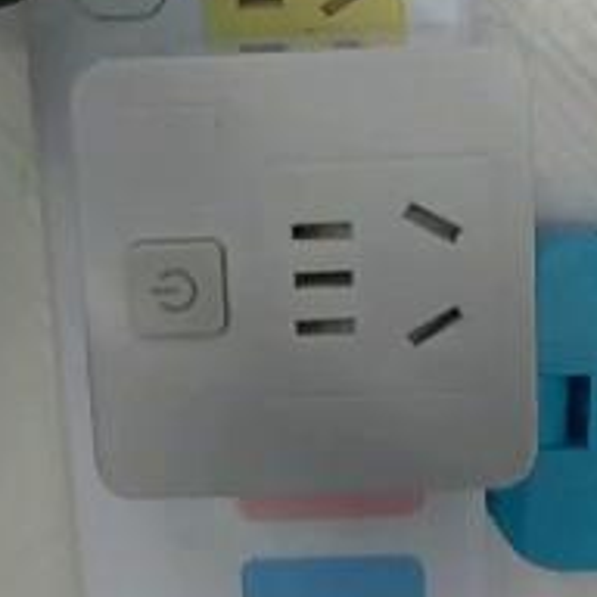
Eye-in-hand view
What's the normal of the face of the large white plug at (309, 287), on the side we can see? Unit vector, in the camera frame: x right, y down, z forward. x=-0.08, y=0.26, z=-0.96
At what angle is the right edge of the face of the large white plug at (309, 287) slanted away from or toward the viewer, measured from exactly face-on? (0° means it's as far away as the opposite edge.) 4° toward
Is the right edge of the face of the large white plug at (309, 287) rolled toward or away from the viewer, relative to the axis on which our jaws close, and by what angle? 5° toward
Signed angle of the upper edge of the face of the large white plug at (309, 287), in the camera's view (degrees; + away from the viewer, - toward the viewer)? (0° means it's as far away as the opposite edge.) -15
